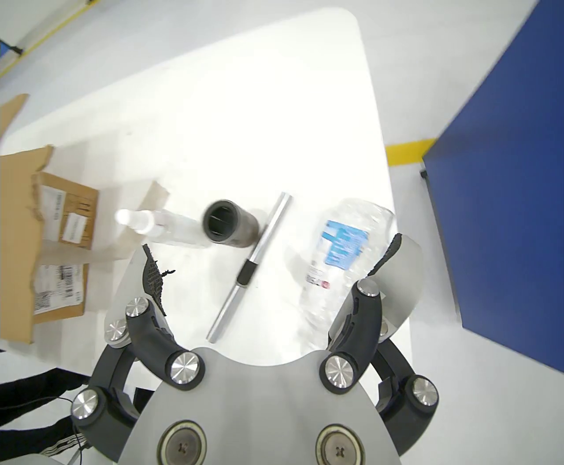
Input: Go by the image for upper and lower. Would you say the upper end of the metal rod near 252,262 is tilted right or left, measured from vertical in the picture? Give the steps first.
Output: Ends: upper 288,193; lower 210,342
Result: right
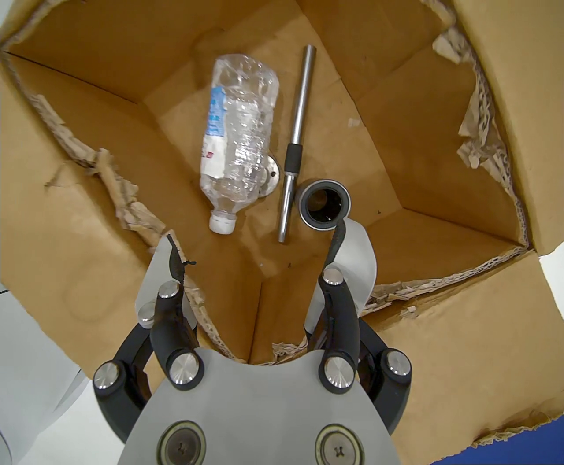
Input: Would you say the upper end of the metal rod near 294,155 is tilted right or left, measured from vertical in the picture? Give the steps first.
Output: Ends: upper 309,44; lower 280,242
Result: right
